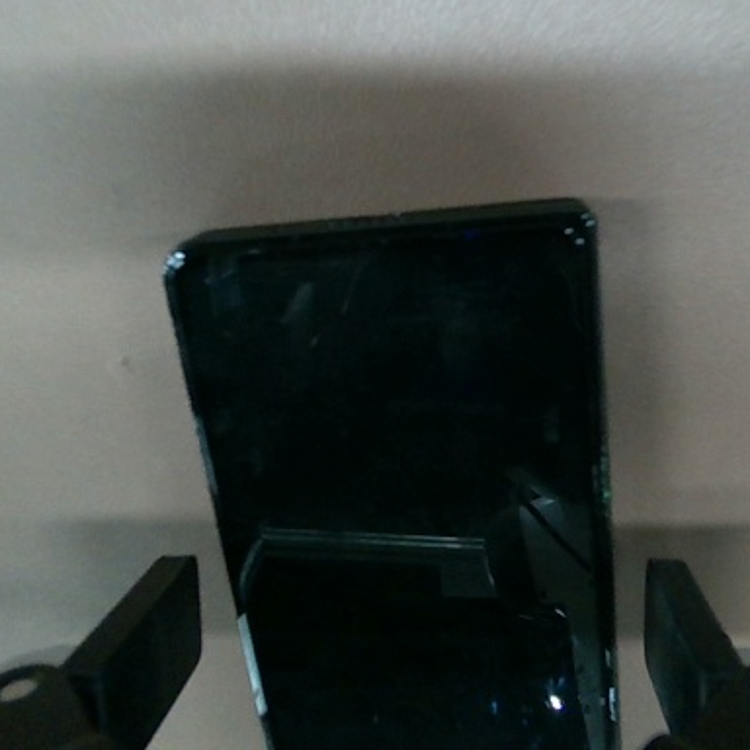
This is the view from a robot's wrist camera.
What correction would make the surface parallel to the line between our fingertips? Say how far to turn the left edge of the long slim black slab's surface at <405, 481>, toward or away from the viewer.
turn it 1 deg toward the viewer
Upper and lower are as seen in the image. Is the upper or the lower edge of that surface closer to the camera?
upper
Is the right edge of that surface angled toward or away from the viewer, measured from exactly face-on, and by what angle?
6 deg toward
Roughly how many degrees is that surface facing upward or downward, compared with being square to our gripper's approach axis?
11 deg down
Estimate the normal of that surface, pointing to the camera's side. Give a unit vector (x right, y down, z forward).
(-0.13, 0.38, -0.92)
